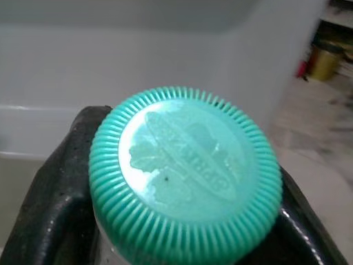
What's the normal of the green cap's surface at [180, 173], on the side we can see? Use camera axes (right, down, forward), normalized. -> [0.24, -0.34, -0.91]
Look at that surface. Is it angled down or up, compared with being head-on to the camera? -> up
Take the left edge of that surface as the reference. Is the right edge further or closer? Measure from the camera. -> further
